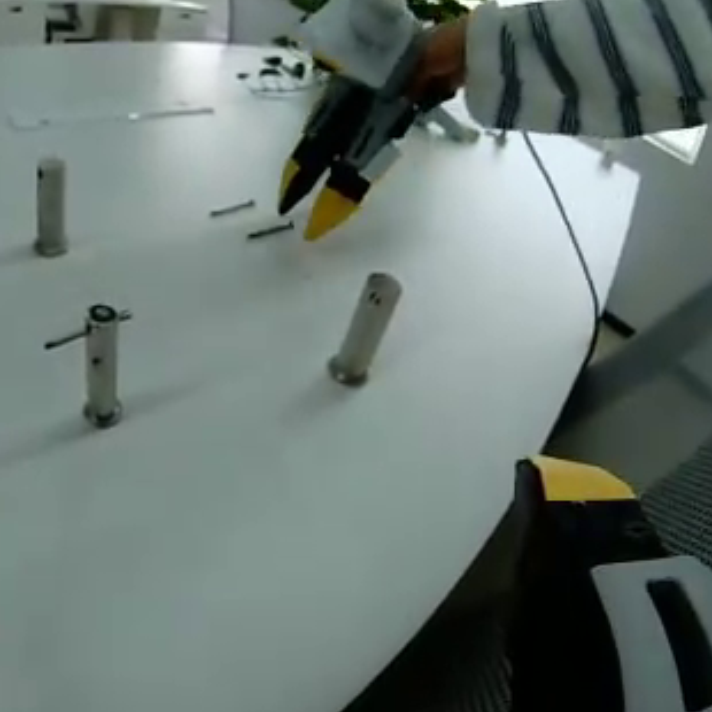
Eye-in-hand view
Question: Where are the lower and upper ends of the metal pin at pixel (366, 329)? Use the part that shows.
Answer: (342, 383) and (389, 275)

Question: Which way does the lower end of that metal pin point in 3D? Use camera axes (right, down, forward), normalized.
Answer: x=-0.32, y=0.73, z=0.60

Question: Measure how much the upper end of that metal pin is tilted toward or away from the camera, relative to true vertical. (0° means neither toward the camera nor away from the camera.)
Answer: away by 2°

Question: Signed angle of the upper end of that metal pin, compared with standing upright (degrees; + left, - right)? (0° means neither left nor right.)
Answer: 0

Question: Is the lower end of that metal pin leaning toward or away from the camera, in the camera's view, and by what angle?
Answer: away by 34°

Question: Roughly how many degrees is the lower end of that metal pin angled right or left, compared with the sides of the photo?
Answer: left by 23°

